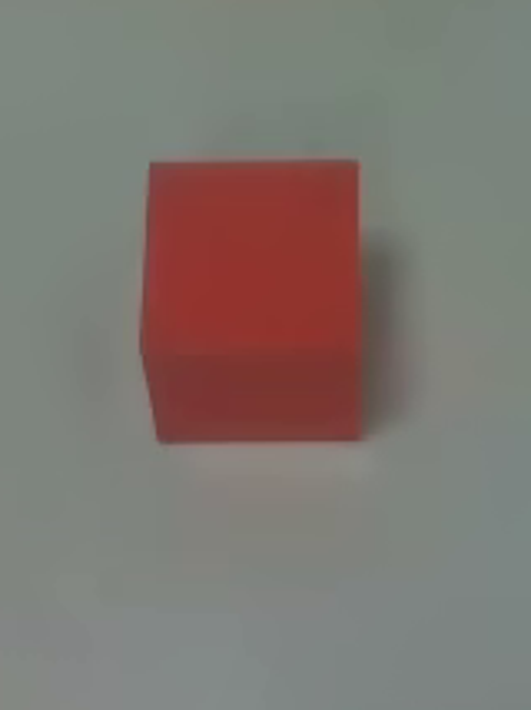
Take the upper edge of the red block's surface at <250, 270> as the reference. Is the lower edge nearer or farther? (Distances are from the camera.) nearer
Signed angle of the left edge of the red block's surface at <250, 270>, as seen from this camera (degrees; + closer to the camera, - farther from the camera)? -2
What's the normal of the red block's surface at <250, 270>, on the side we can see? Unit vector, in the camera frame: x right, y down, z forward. [-0.03, -0.47, -0.88]
